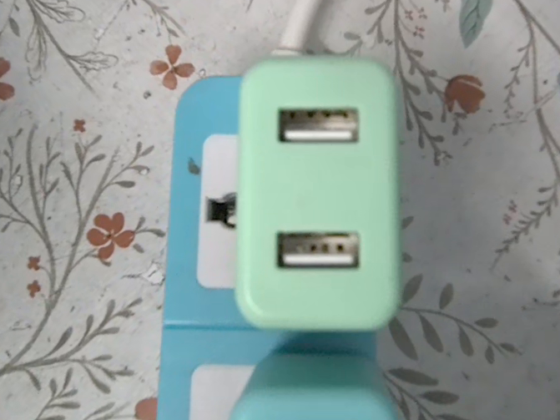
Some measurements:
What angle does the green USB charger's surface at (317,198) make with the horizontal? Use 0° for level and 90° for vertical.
2 deg

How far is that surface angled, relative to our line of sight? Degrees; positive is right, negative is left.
-1

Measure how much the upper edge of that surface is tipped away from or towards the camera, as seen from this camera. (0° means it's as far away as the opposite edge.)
5 deg away

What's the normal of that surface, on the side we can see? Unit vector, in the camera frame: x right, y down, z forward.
[-0.09, -0.07, -0.99]

